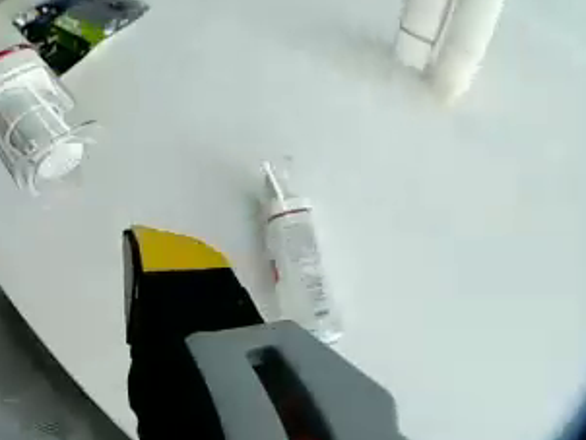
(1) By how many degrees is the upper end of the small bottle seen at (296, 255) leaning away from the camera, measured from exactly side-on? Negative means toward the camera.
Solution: 21
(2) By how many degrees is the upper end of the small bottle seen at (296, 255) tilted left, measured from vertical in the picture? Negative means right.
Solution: 15
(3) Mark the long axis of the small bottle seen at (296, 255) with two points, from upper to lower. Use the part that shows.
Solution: (267, 162) and (317, 348)
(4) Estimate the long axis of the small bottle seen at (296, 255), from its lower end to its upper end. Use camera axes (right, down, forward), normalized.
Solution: x=-0.32, y=-0.85, z=0.41
